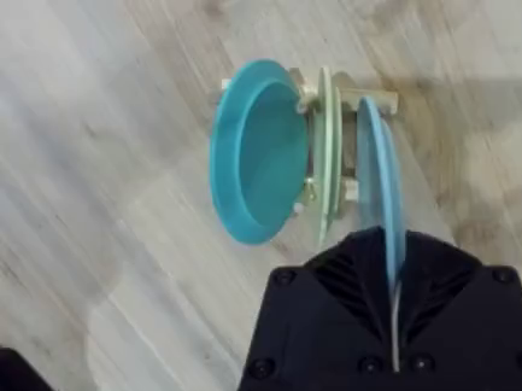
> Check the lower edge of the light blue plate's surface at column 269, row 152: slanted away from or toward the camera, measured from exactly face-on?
Away from the camera
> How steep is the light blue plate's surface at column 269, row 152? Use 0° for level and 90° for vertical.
70°
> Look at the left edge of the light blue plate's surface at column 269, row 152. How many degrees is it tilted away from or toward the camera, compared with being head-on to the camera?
Toward the camera by 60°
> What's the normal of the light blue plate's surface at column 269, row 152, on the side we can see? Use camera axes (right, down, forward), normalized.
(0.85, 0.11, -0.51)
